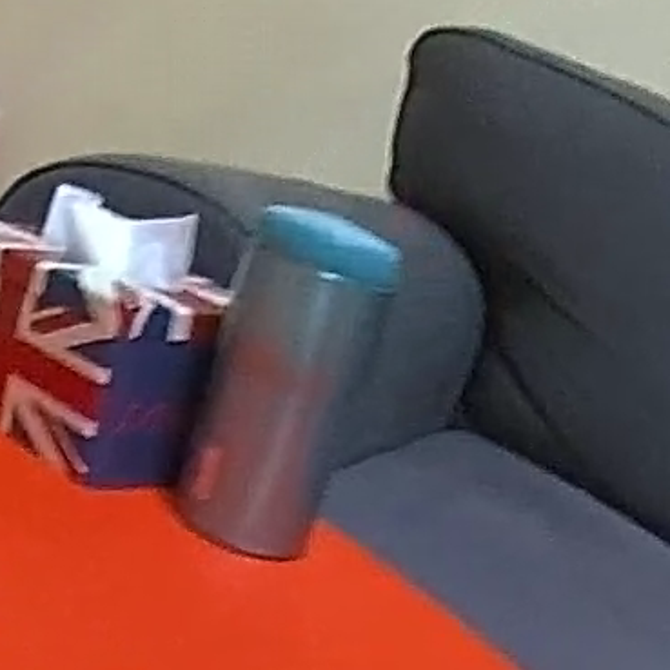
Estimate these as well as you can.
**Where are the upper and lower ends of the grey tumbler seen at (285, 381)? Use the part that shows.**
(340, 217) and (226, 547)

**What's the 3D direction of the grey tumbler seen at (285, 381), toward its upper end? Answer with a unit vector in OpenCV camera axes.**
(0.35, -0.92, -0.17)

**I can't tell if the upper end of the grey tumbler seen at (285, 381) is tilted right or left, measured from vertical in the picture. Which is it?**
right

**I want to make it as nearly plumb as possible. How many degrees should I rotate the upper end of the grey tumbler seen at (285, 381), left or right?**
turn it left by 1 deg

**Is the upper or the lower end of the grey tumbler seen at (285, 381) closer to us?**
the upper end

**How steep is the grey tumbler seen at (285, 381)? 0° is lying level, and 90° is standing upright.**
89 deg

